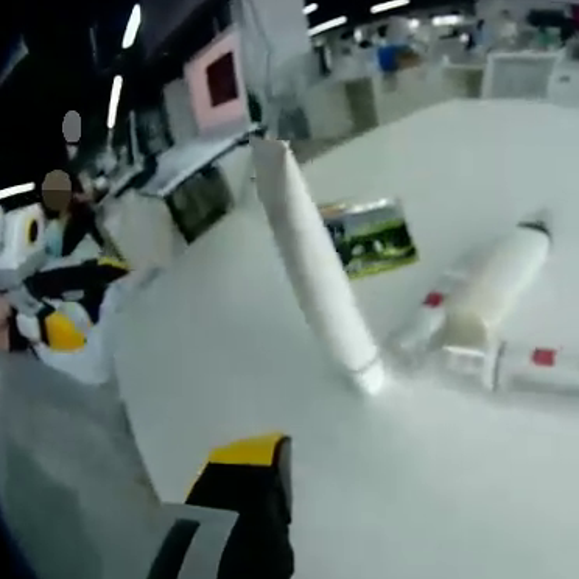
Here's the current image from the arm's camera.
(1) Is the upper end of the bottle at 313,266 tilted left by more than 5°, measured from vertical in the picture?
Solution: yes
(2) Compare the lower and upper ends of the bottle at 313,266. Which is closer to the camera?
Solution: the upper end
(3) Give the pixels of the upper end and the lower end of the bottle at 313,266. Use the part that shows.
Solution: 264,135 and 377,393
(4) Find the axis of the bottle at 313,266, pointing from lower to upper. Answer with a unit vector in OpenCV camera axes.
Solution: (-0.41, -0.74, -0.54)
